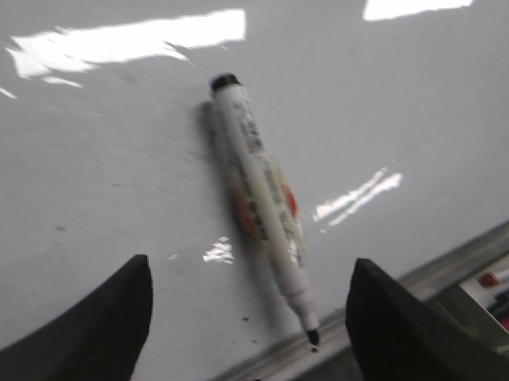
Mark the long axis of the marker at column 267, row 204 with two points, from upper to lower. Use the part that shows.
column 221, row 74 and column 317, row 344

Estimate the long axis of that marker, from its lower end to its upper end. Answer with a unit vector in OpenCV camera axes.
(-0.33, -0.94, 0.02)

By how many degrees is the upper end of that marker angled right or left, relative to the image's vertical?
Left by 19°

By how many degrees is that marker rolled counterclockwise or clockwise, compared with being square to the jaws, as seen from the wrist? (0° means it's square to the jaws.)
Counterclockwise by 23°

